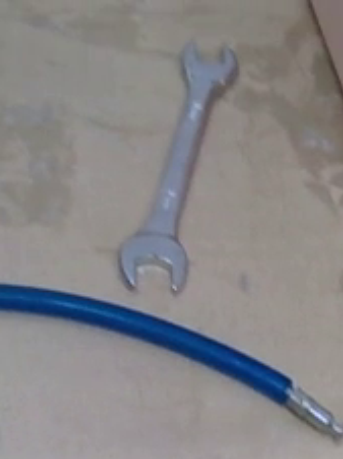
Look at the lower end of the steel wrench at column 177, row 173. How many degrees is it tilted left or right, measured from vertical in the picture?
Left by 16 degrees

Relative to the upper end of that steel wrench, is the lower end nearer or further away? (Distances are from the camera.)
Nearer

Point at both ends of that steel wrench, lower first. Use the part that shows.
column 142, row 292 and column 215, row 43

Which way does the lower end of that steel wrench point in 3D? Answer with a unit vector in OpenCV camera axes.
x=-0.22, y=0.75, z=-0.62

